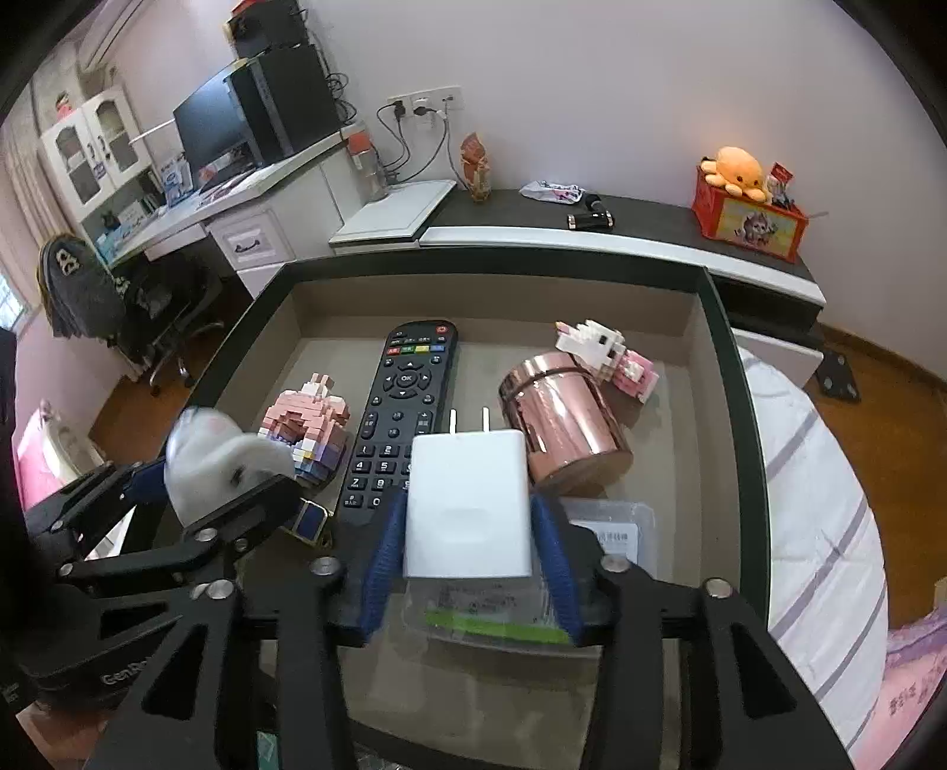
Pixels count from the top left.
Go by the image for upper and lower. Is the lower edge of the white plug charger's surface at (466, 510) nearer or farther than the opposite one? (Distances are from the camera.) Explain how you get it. Normal (right, down, forward): [-0.14, -0.63, -0.76]
Result: nearer
